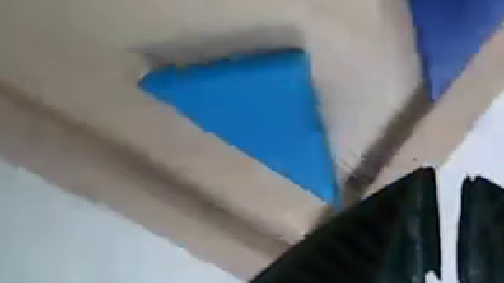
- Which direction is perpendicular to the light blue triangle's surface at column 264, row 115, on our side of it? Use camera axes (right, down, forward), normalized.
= x=-0.24, y=0.47, z=-0.85
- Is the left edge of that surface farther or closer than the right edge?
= Farther.
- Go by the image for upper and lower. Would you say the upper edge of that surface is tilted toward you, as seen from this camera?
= Yes.
